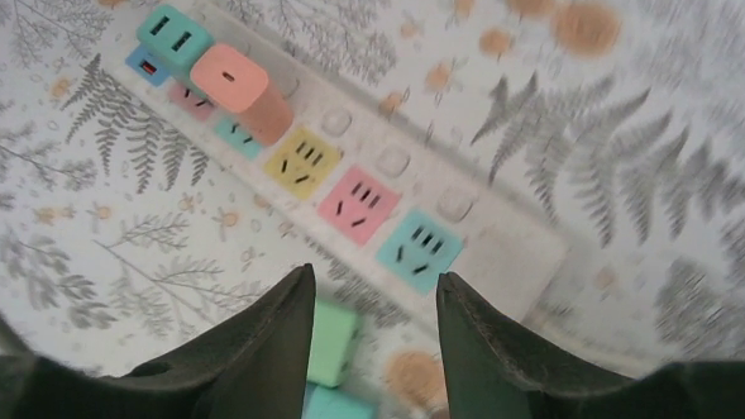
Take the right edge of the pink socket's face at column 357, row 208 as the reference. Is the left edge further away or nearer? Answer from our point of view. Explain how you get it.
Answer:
Normal (right, down, forward): x=-0.16, y=-0.29, z=-0.95
Result: Further away
